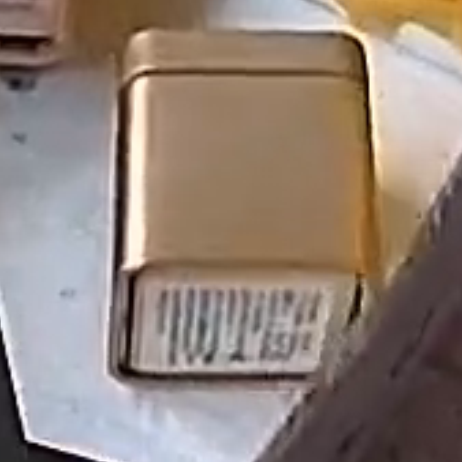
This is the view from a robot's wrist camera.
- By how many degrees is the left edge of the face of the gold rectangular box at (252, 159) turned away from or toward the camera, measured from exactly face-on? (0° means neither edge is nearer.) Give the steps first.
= Normal (right, down, forward): x=0.07, y=-0.45, z=-0.89
Result: 5° toward
